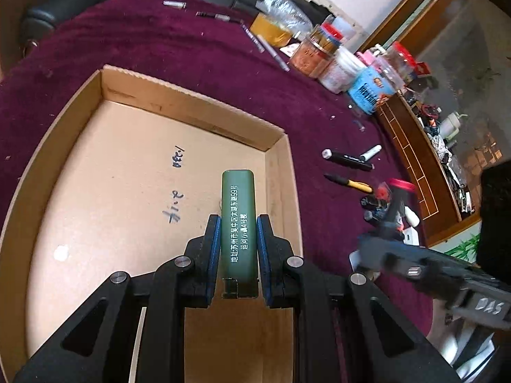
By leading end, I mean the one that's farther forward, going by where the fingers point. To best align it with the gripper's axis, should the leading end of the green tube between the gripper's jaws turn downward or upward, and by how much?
Turn it down by 43 degrees.

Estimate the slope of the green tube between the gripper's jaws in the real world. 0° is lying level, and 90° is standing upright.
1 degree.

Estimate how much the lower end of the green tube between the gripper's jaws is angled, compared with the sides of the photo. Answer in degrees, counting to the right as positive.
0

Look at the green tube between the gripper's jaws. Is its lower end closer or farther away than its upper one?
Closer.

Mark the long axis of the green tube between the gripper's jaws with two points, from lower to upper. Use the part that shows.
239,298 and 239,169

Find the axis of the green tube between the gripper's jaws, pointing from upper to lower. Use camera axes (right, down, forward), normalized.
(0.04, 0.91, -0.42)

